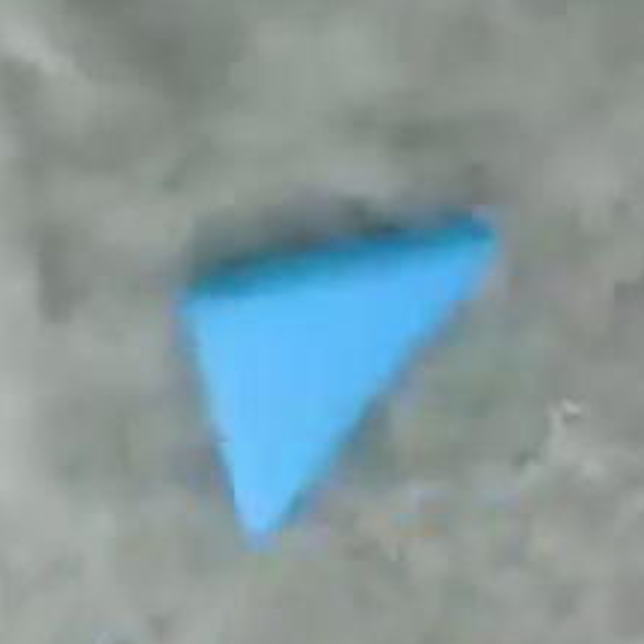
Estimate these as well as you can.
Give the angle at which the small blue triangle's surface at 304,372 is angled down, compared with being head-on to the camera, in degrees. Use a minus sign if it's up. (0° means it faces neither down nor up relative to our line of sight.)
29

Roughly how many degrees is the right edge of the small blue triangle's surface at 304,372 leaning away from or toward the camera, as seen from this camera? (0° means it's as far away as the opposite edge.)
6 degrees away

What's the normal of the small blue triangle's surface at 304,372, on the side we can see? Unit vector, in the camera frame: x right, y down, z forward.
[0.10, 0.46, -0.88]

